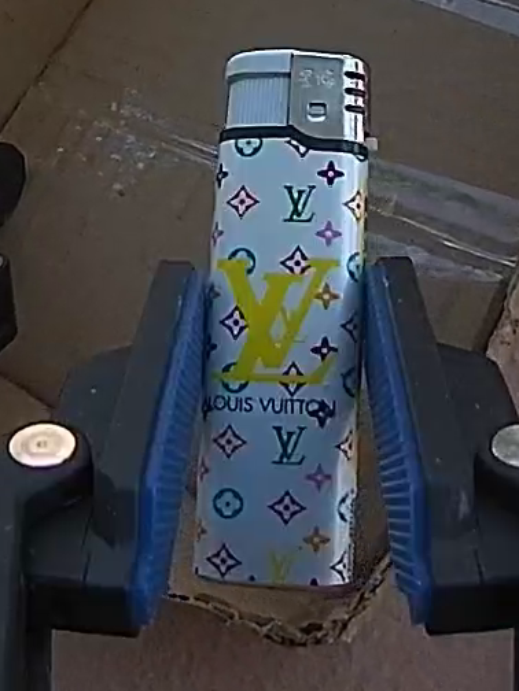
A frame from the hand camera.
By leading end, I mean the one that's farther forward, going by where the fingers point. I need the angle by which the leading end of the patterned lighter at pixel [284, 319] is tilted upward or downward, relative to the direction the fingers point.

Up by 54°.

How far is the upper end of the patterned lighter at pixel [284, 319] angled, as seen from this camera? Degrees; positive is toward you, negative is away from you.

-5

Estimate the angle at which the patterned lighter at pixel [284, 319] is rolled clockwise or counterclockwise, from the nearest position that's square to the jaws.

CW by 4°.

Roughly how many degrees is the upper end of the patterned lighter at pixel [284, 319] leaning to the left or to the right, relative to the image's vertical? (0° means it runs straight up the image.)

Right by 3°.

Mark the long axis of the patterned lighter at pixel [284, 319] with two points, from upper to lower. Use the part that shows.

[298, 50] and [268, 586]

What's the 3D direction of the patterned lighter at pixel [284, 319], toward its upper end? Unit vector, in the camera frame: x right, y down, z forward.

(0.06, -1.00, 0.04)

